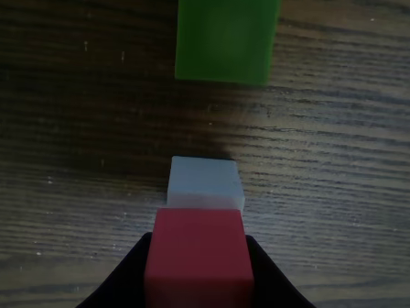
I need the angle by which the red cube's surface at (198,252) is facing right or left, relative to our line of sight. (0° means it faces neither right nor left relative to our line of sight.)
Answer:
right by 4°
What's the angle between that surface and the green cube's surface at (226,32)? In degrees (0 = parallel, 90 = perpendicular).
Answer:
83°
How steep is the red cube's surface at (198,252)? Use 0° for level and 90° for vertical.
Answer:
86°
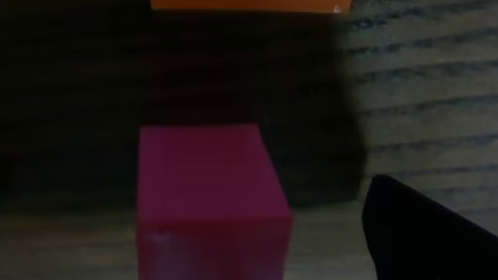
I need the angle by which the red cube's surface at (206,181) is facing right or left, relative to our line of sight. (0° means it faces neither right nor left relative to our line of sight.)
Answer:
right by 3°
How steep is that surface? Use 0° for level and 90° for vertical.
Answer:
87°
